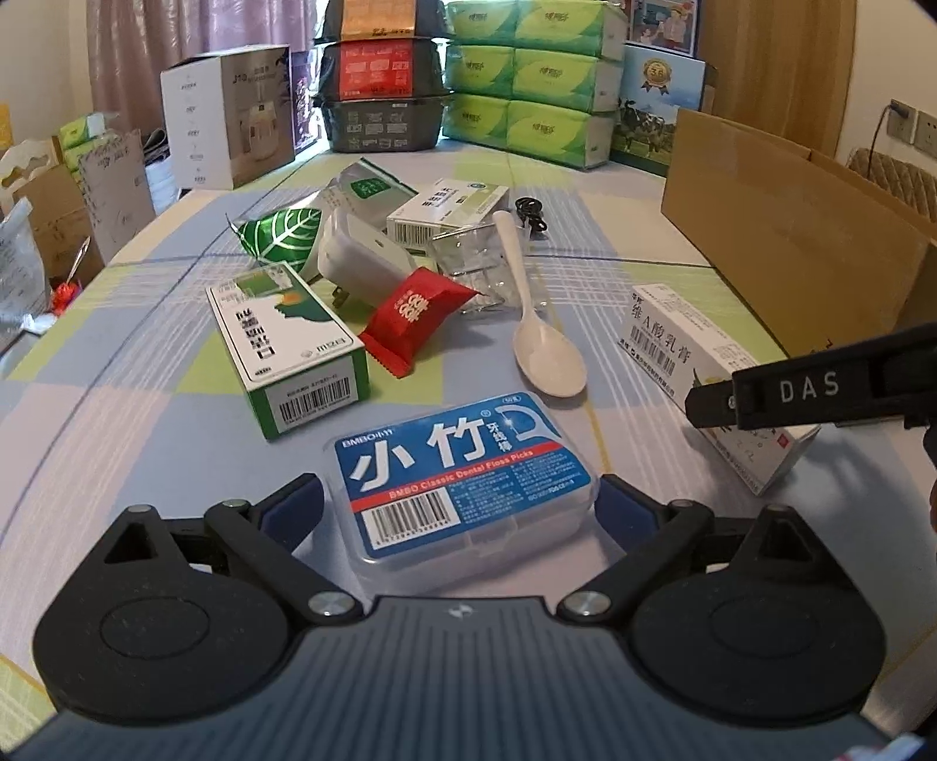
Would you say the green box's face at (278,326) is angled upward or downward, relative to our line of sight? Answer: Up.
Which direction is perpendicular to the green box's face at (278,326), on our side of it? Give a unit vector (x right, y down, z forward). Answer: [0.06, -0.76, -0.65]
